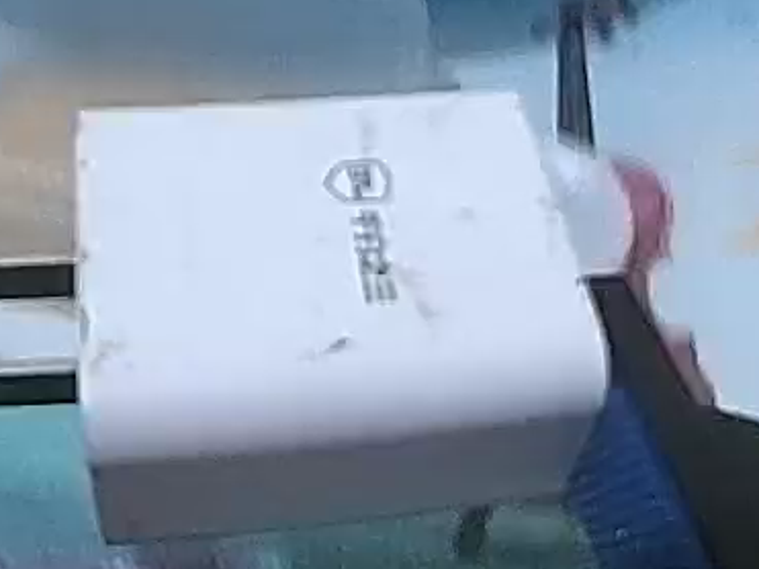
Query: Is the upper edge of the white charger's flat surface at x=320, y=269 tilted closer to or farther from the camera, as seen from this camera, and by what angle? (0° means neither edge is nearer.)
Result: farther by 33°
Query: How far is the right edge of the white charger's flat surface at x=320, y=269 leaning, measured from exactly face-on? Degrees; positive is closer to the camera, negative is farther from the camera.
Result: -1
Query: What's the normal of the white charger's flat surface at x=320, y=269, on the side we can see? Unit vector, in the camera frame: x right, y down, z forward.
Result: [0.06, -0.53, -0.85]
